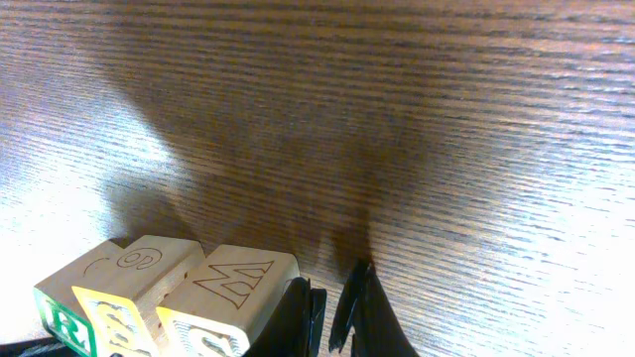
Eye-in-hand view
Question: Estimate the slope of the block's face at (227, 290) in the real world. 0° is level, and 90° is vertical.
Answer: 86 degrees.

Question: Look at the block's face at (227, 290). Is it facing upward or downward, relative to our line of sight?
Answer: Upward.

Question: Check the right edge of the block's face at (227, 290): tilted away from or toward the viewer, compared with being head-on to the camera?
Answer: Toward the viewer.

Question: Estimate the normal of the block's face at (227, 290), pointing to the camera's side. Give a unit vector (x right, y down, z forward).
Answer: (-0.09, -0.89, -0.46)

